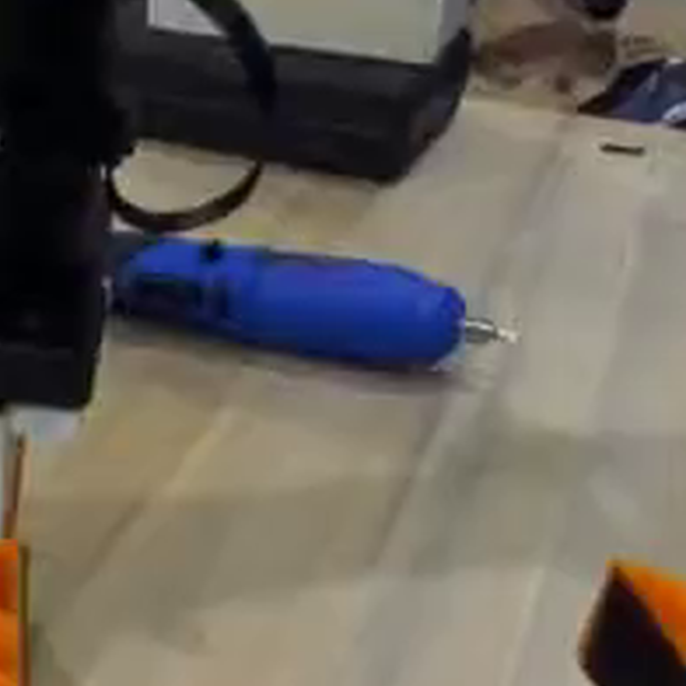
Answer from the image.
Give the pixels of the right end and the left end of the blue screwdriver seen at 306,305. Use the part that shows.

510,343 and 113,270

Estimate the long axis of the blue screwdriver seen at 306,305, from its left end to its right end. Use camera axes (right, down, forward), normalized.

x=0.97, y=0.21, z=-0.11

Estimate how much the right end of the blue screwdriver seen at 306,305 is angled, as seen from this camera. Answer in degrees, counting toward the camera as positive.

8

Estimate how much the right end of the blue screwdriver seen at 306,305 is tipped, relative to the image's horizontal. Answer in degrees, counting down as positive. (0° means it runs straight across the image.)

10

